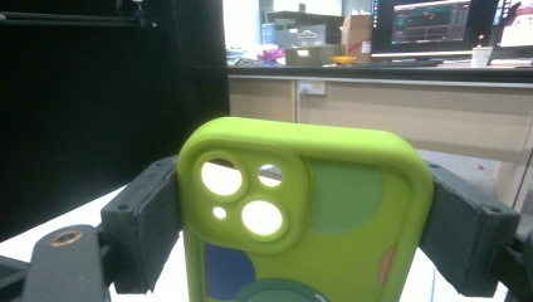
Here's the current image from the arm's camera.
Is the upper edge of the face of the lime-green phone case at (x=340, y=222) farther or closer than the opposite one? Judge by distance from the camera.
closer
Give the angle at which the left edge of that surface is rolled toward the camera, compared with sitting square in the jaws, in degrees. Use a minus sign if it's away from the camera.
-7
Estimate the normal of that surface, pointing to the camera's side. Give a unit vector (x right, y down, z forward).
x=-0.11, y=0.27, z=-0.95
